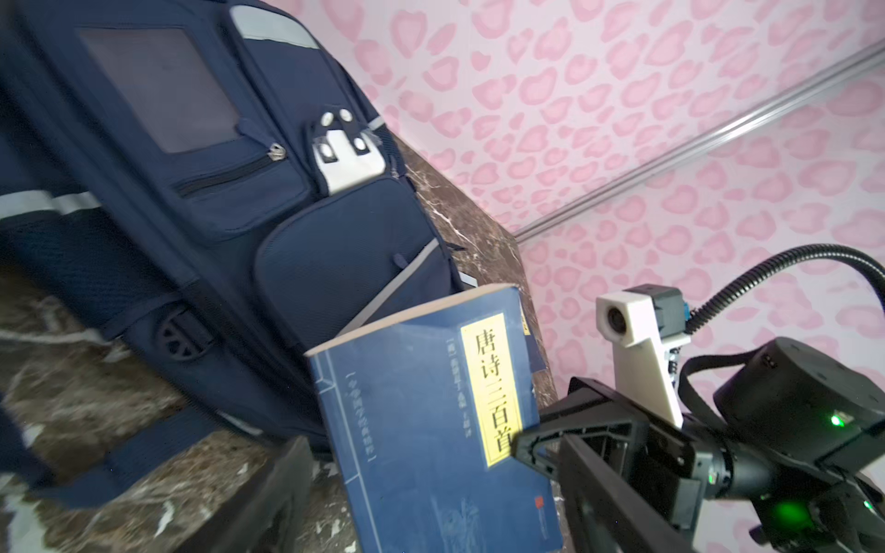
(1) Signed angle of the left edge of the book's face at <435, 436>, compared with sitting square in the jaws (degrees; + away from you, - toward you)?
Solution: -16
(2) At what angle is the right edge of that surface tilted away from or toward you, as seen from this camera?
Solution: 20° away
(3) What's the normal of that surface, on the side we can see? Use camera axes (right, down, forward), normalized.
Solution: [0.32, 0.06, -0.95]
